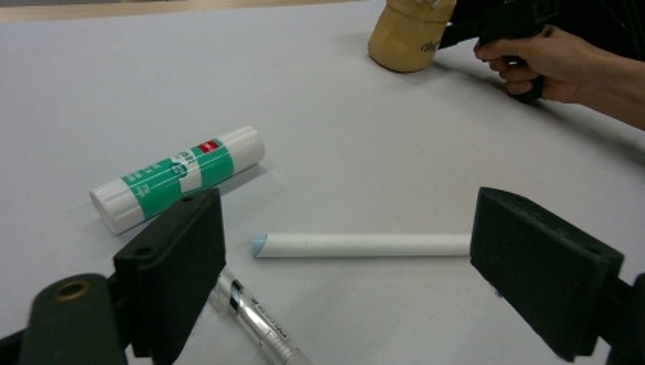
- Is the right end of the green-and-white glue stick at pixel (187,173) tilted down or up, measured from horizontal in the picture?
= up
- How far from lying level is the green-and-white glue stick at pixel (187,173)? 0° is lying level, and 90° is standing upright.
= 0°
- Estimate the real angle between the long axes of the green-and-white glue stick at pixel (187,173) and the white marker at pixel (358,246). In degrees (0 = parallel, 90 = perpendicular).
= 41°
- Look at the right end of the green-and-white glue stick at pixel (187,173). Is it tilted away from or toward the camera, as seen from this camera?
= away
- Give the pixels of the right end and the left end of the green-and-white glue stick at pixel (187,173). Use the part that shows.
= (261,138) and (99,213)
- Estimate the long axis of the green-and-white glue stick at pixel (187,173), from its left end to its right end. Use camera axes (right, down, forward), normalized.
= x=0.64, y=-0.43, z=0.63
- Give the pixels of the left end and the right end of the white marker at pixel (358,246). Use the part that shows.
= (253,246) and (471,245)
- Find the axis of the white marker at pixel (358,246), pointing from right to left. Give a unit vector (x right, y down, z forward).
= x=-0.97, y=-0.04, z=-0.22
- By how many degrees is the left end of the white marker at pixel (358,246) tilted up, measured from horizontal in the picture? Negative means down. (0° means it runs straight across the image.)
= 0
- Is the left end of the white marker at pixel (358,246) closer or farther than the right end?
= closer
